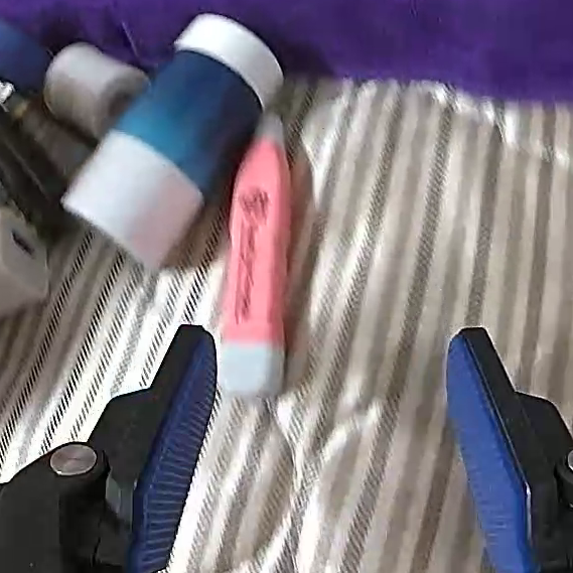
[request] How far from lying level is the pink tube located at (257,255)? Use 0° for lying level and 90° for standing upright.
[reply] 0°.
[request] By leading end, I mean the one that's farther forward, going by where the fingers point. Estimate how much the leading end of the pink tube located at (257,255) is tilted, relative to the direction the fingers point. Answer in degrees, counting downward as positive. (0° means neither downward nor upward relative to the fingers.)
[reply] -43
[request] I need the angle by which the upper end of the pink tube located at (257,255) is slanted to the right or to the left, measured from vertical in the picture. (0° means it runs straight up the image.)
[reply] To the right by 4°.
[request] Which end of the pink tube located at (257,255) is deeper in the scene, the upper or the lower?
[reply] The upper end.
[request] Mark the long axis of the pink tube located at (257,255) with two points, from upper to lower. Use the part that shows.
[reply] (268,114) and (248,397)
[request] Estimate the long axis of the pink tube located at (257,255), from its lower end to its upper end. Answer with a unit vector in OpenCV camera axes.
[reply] (0.04, -0.92, 0.38)
